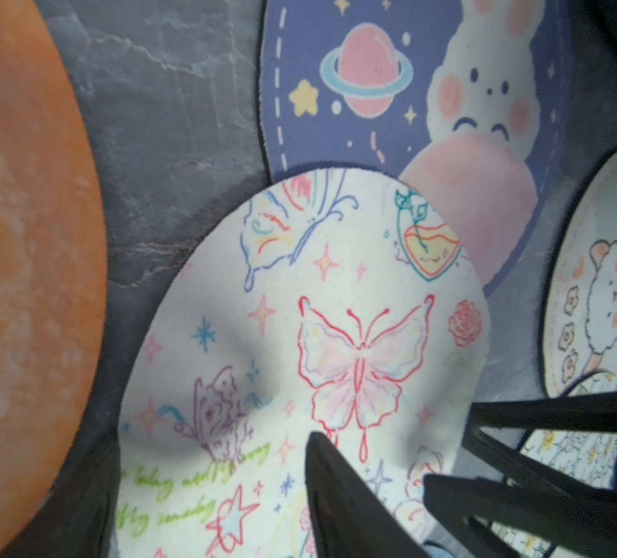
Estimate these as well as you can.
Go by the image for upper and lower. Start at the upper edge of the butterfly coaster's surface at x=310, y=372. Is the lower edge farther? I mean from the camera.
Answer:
yes
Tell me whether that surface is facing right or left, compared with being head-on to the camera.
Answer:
right
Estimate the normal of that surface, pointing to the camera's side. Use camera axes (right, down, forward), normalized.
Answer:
(0.65, 0.18, -0.74)
